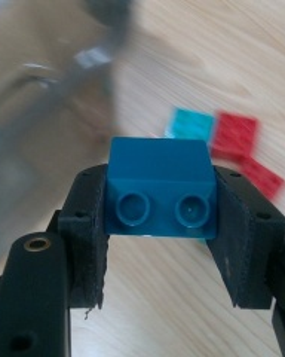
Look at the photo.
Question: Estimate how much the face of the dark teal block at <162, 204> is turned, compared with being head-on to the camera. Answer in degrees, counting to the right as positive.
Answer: 4

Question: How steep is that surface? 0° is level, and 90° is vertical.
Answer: 31°

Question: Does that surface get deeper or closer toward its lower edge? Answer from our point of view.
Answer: deeper

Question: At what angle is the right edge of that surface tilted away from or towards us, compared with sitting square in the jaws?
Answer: 3° towards us

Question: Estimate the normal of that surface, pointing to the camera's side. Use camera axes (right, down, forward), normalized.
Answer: (0.00, 0.20, -0.98)

